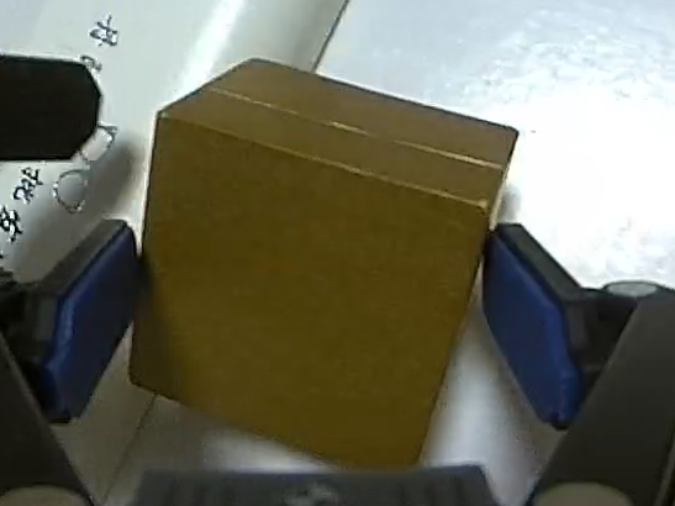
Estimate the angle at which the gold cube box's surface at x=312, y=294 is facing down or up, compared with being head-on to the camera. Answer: Down by 28 degrees.
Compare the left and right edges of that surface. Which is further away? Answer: The left edge.
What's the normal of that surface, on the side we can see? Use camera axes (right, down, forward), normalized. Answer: [-0.24, 0.41, -0.88]
